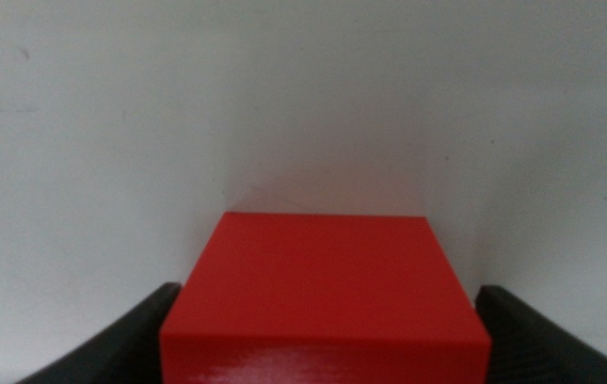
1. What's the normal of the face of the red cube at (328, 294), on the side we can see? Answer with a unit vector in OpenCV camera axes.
(0.02, -0.92, -0.40)
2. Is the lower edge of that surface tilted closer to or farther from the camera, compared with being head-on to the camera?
closer
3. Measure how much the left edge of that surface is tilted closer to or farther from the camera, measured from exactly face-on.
closer by 4 degrees
